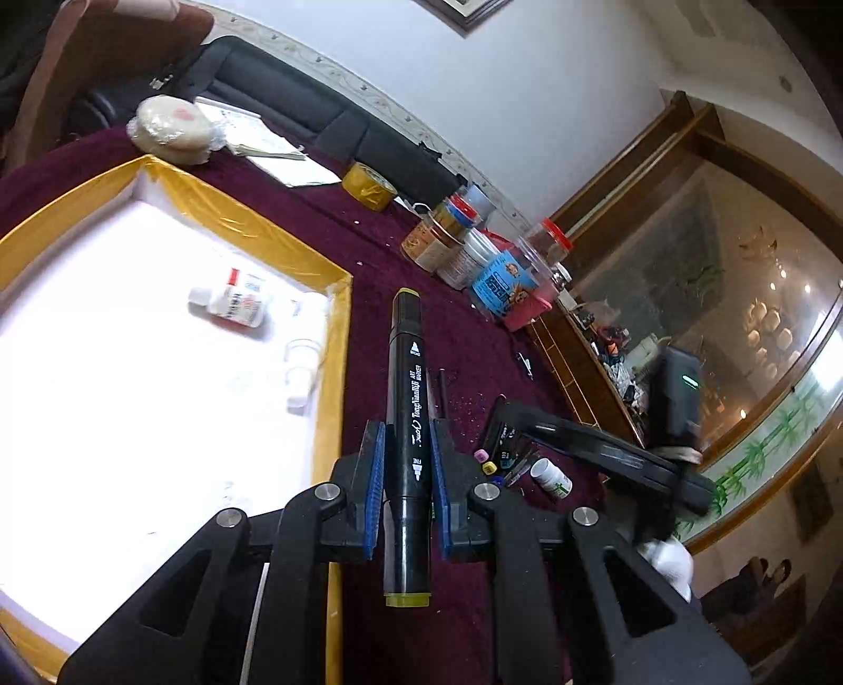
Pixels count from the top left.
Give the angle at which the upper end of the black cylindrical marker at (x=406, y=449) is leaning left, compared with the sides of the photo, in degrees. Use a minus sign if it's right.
0

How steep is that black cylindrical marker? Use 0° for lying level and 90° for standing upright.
5 degrees

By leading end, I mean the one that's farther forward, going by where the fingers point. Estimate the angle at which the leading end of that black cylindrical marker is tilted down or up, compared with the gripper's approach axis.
up by 31 degrees

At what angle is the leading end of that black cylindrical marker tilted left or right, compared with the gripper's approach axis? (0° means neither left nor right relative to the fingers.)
0 degrees

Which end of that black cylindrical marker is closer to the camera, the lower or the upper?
the lower end

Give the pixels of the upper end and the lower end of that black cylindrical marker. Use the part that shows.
(x=405, y=287) and (x=407, y=608)

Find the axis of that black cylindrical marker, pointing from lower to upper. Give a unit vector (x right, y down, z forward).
[-0.04, -0.71, 0.70]

